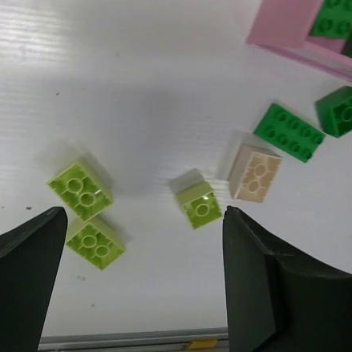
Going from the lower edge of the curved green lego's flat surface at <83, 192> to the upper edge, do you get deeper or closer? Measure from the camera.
closer

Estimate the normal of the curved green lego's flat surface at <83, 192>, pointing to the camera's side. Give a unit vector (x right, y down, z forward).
x=0.29, y=0.31, z=-0.90

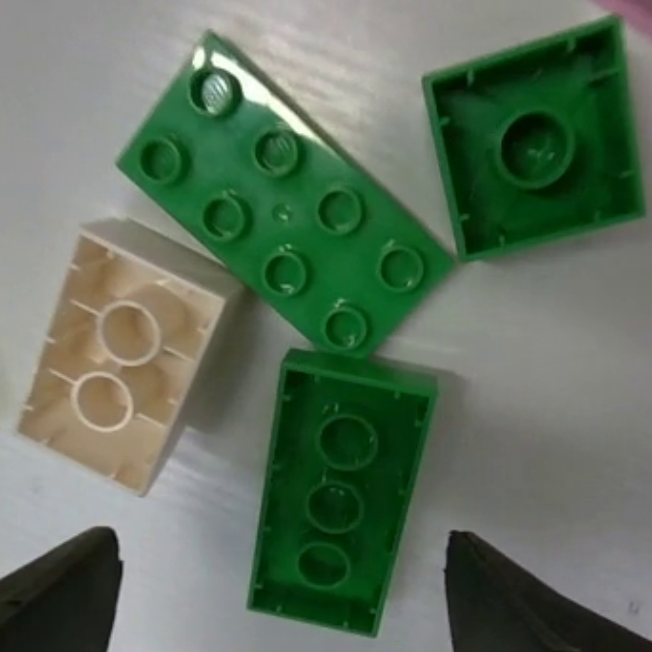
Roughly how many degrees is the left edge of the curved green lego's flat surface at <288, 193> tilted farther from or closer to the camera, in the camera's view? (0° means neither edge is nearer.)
10 deg farther

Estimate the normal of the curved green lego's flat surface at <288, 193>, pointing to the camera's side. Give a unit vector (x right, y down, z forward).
x=-0.13, y=0.18, z=-0.98

